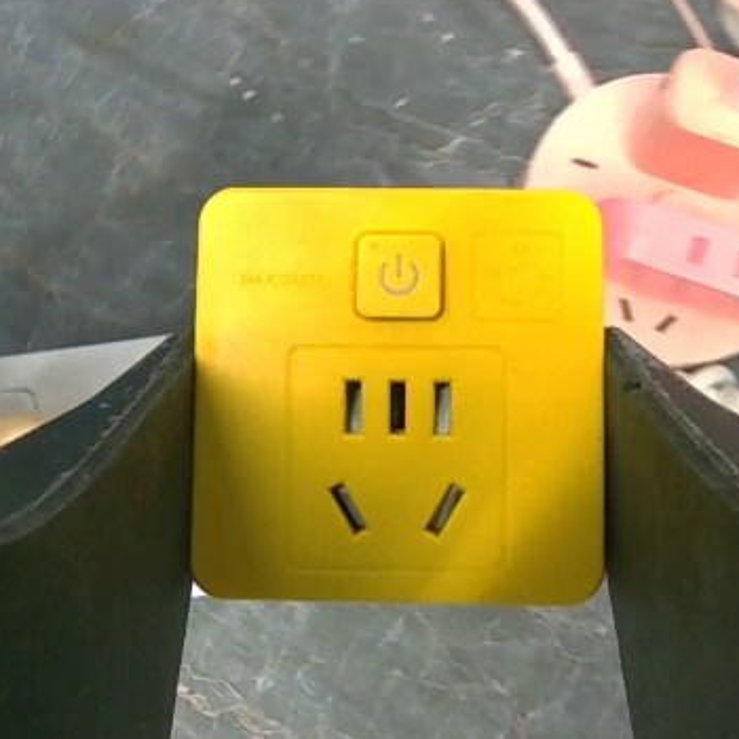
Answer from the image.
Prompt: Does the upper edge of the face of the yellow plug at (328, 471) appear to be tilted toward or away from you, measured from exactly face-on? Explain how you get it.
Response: Normal (right, down, forward): [-0.06, 0.15, -0.99]
Result: toward me

